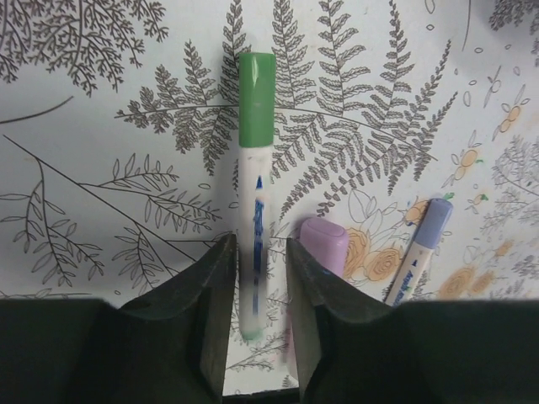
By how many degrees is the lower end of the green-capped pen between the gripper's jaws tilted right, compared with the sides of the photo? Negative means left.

-1

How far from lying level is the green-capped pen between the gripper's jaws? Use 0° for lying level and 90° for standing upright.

9 deg.

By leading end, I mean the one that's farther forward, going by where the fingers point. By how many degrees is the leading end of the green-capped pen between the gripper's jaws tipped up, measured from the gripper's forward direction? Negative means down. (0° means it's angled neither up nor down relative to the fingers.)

60

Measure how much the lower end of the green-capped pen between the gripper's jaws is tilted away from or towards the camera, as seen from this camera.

23 deg away.

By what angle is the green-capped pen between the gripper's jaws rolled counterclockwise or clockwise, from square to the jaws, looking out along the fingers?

2 deg clockwise.

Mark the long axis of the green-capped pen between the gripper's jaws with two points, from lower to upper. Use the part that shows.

column 250, row 340 and column 257, row 53

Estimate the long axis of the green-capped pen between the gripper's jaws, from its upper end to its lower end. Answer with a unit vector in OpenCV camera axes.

(-0.04, 0.94, 0.34)

